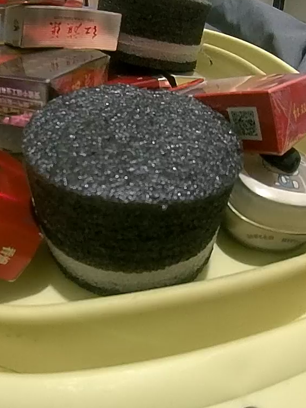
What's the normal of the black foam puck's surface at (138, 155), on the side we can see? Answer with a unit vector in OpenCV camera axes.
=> [0.16, -0.66, -0.74]
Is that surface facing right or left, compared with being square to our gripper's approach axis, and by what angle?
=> right by 1°
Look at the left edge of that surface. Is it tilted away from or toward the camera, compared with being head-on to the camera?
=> toward the camera
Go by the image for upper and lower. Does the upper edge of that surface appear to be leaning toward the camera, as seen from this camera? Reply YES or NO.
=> NO
